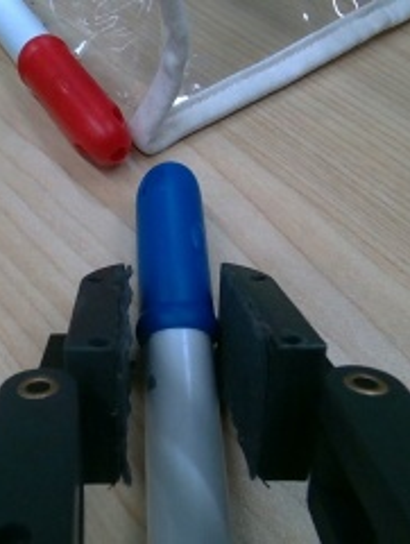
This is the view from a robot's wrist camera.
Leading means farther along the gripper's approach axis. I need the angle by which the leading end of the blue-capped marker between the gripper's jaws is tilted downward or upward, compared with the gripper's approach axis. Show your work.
Ends: upper (167, 163); lower (190, 543)
Axis, lower to upper (right, down, forward): [-0.08, -0.86, 0.50]
Fingers: [-0.14, -0.29, 0.95]
Result: Up by 43 degrees.
